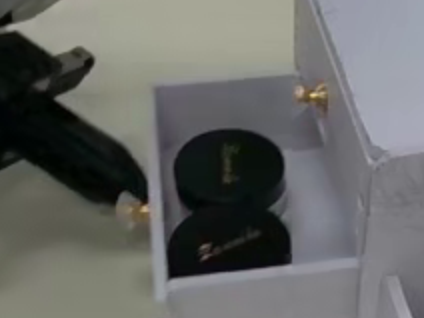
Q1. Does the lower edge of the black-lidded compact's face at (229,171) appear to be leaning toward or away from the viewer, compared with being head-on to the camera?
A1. toward

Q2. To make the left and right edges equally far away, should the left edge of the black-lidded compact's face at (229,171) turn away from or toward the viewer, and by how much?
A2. turn it toward the viewer by 2°

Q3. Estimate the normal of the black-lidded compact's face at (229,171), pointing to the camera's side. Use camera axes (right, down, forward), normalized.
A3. (-0.04, -0.75, -0.66)

